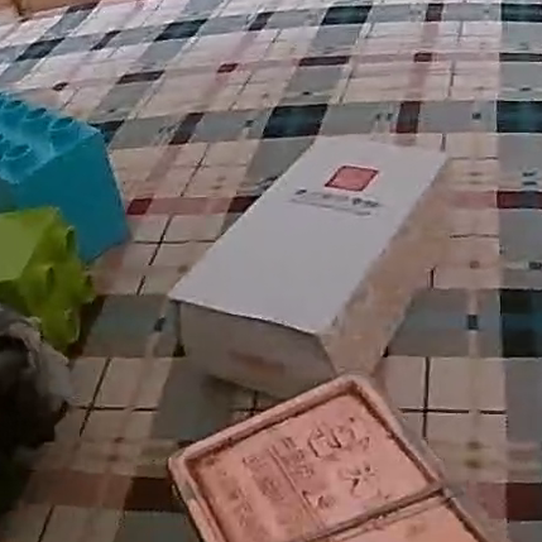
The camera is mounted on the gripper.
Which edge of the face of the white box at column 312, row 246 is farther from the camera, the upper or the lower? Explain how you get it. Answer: Normal (right, down, forward): [-0.17, -0.76, -0.63]
Result: Upper.
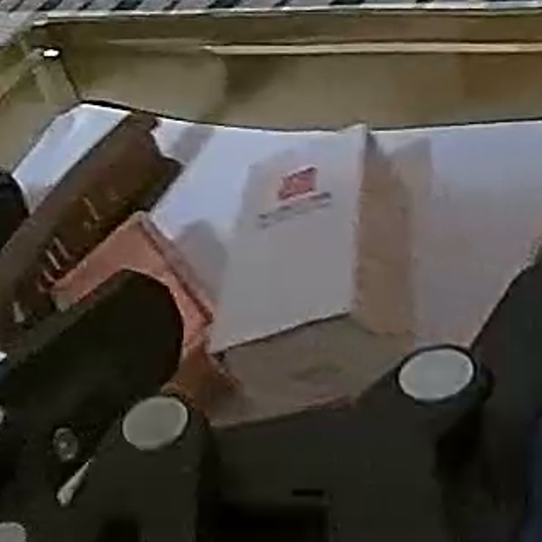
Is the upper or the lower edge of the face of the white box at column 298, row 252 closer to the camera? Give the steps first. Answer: Normal (right, down, forward): [-0.47, -0.70, -0.54]
Result: Lower.
